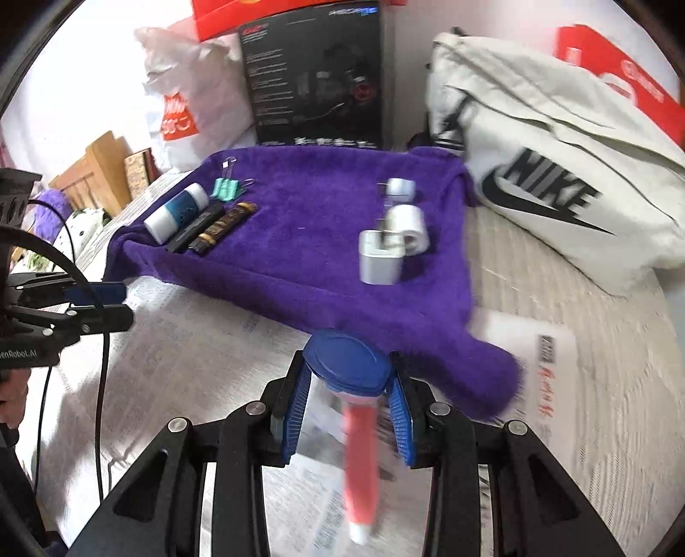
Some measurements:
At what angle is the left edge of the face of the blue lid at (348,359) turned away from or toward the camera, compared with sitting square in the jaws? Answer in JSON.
{"direction": "away", "degrees": 3}
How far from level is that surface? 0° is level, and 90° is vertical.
5 deg.
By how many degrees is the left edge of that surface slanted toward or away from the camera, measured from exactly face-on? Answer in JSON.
{"direction": "away", "degrees": 3}
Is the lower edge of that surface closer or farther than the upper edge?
Closer.
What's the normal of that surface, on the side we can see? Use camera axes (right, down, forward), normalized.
[-0.07, -0.70, -0.71]
